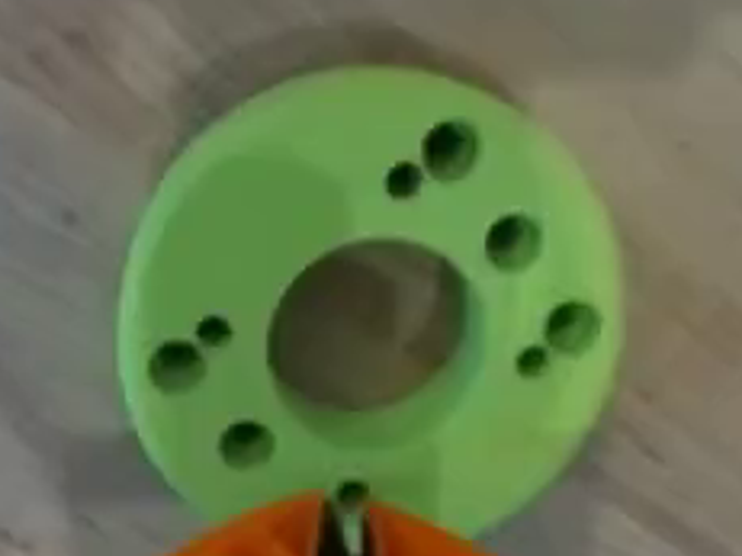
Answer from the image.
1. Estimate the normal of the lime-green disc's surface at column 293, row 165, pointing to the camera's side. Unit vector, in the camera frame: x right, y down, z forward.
(0.17, 0.31, -0.94)
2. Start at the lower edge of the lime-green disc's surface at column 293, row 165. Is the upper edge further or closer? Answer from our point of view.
Closer.
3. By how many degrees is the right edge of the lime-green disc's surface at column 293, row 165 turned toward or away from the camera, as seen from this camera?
6° away.
